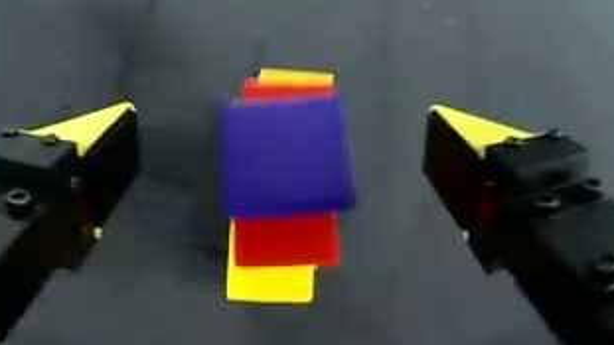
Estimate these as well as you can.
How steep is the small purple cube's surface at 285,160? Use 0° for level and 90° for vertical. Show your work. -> Normal (right, down, forward): [0.07, -0.12, -0.99]
Up: [0.08, -0.14, -0.99]
Result: 1°
